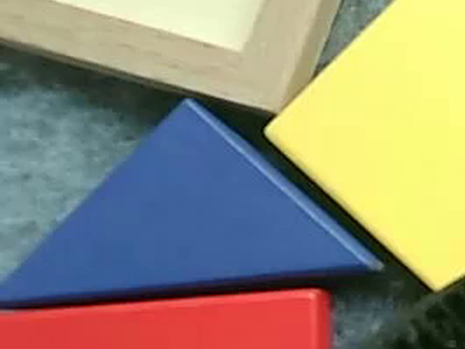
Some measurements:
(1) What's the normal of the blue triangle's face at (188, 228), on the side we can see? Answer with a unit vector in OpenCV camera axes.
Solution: (-0.37, -0.16, -0.92)
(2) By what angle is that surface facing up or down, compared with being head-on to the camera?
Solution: Up by 6°
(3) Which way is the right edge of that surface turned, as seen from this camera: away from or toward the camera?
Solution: Toward
